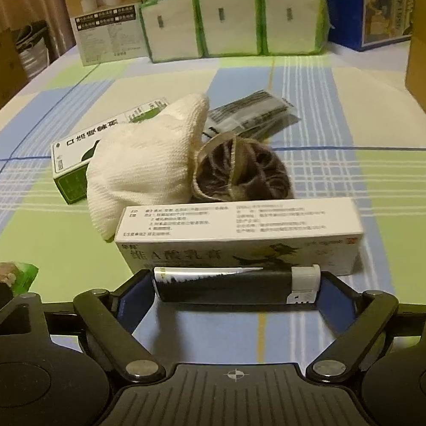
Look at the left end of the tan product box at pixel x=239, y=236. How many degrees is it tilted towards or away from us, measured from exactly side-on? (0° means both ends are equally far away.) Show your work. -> Ends: left x=115, y=239; right x=363, y=229
Axis, right to left (right, down, forward): (-0.99, 0.04, 0.14)
Result: away by 4 deg
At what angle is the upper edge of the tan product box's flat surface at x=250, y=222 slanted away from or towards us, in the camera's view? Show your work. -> Normal (right, down, forward): (-0.14, -0.65, -0.75)
Result: away by 39 deg
